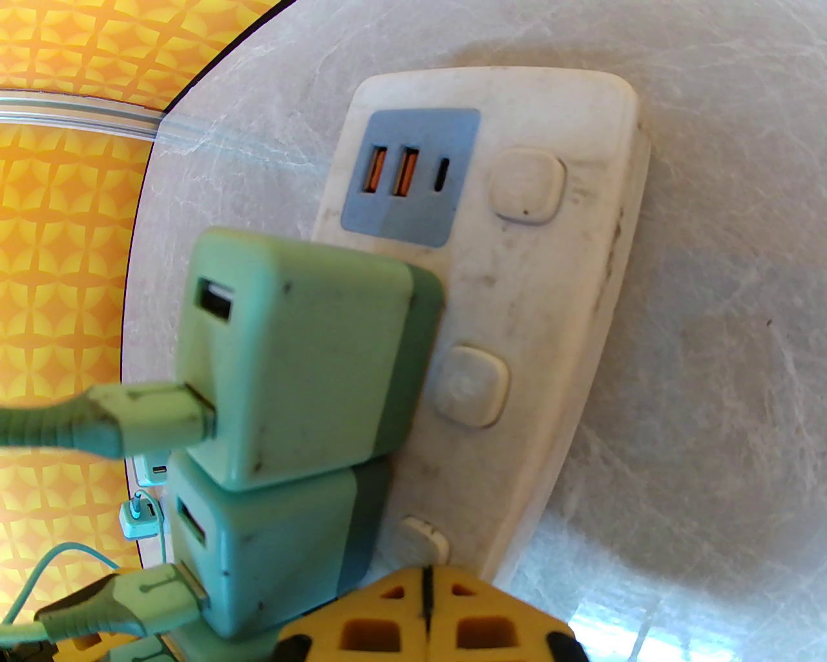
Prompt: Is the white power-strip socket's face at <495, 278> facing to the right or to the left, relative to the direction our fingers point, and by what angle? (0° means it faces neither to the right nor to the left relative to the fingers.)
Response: 38 degrees to the left.

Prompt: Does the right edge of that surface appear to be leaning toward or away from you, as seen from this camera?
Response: Toward me.

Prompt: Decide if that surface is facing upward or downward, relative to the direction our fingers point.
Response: Upward.

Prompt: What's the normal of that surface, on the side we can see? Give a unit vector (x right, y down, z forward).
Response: x=-0.58, y=-0.04, z=-0.81

